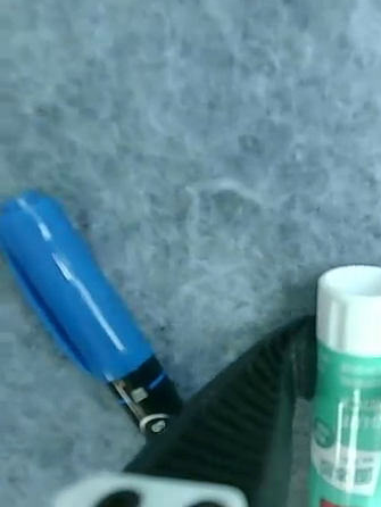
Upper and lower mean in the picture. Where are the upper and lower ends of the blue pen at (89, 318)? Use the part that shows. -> (6, 200) and (167, 426)
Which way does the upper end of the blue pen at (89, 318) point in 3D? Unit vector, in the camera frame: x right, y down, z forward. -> [-0.51, -0.85, -0.13]
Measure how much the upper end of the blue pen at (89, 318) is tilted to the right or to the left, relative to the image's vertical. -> To the left by 35 deg
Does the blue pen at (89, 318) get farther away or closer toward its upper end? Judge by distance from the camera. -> Closer
